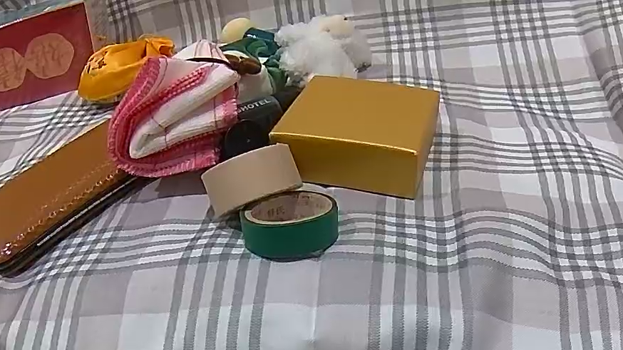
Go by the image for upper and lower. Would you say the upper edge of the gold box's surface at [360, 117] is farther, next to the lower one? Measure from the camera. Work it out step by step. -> Normal (right, down, forward): (-0.05, -0.80, -0.60)
Result: yes
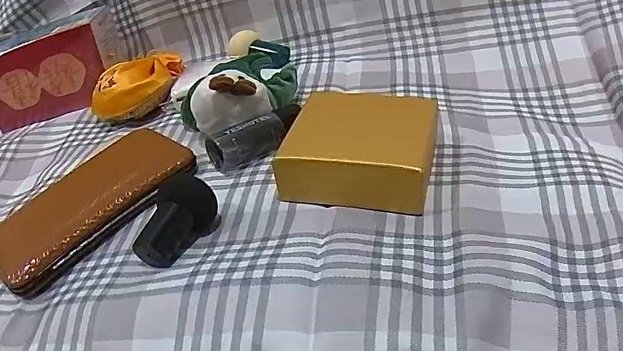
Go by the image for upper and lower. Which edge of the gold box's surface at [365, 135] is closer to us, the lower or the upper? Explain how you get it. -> Normal (right, down, forward): (-0.12, -0.78, -0.62)
Result: the lower edge
